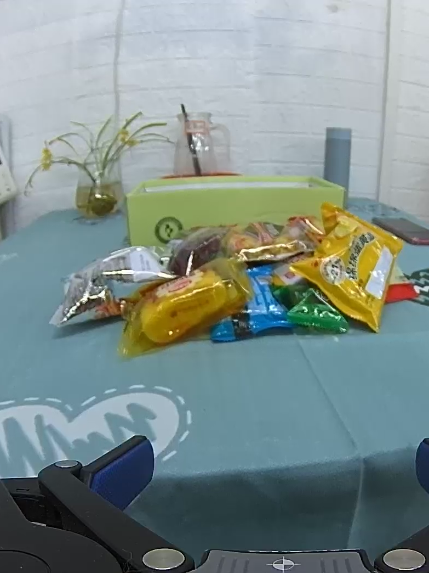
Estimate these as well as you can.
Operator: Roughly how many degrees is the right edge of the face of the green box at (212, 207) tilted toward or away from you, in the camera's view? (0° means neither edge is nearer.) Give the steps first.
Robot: Normal (right, down, forward): (0.05, 0.33, -0.94)
Result: 2 degrees away
